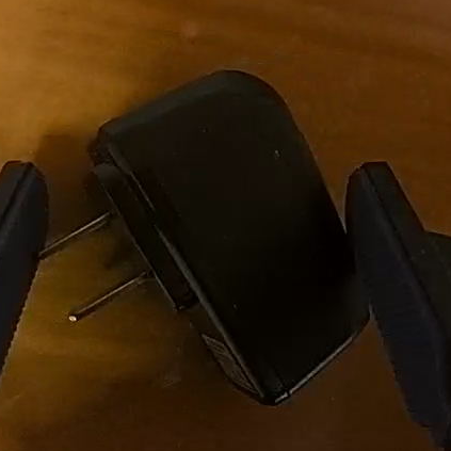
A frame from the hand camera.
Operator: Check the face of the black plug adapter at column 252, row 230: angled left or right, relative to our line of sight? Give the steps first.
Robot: Normal (right, down, forward): (0.34, -0.04, -0.94)
Result: Right
